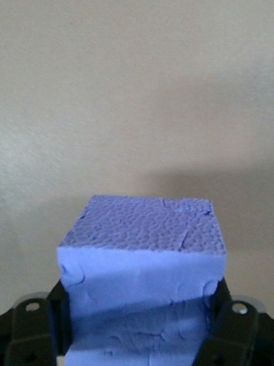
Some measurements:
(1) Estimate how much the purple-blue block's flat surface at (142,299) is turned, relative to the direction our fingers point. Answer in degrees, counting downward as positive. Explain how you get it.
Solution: Normal (right, down, forward): x=-0.10, y=0.26, z=-0.96
Fingers: x=0.09, y=-0.16, z=0.98
Result: 6
